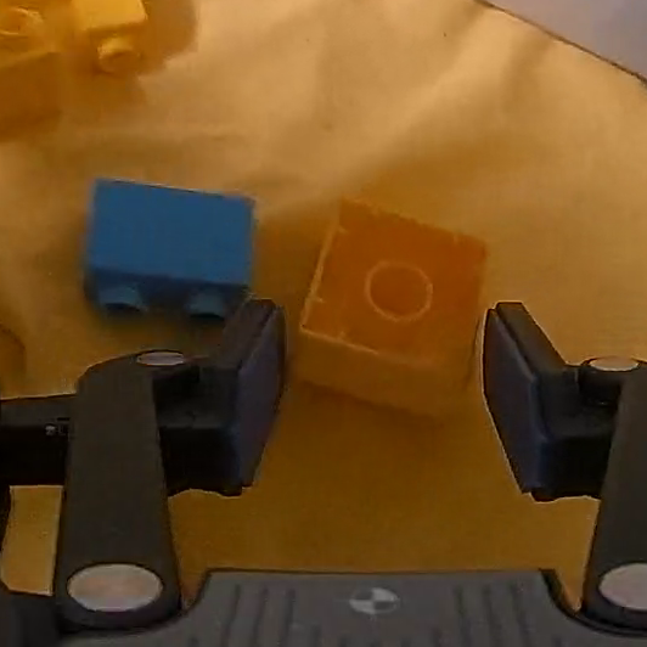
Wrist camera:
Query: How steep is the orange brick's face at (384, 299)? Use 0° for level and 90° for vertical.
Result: 4°
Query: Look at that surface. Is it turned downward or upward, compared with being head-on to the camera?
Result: Up
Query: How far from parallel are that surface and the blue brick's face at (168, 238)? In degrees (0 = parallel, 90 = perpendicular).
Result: 3°
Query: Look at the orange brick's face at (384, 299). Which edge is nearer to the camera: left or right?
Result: Left
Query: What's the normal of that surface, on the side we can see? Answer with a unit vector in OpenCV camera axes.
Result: [0.17, -0.48, -0.86]
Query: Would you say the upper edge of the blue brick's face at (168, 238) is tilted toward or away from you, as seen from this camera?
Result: Away
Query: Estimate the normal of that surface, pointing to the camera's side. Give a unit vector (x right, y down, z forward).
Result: [0.18, -0.43, -0.88]
